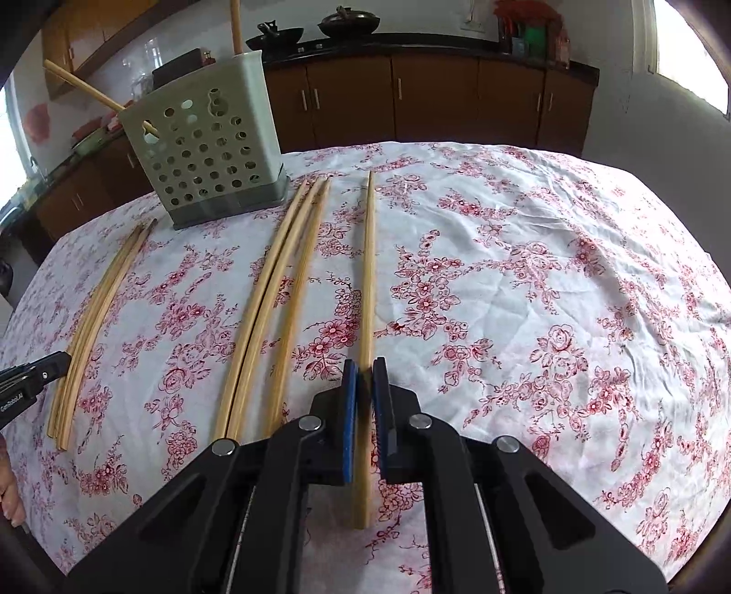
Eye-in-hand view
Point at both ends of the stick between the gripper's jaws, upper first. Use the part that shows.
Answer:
(371, 171) and (360, 528)
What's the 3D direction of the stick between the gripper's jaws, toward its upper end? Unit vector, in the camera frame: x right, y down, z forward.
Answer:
(0.03, -0.77, 0.64)
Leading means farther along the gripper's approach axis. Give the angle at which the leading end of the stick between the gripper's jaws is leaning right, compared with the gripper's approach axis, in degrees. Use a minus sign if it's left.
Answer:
2
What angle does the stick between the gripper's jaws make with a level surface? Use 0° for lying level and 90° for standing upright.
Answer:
0 degrees.
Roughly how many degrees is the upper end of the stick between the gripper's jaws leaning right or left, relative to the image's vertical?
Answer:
Right by 2 degrees.
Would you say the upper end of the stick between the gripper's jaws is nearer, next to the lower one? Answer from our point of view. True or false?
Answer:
False.
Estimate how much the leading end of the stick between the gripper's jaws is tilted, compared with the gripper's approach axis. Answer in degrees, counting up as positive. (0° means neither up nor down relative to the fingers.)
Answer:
36
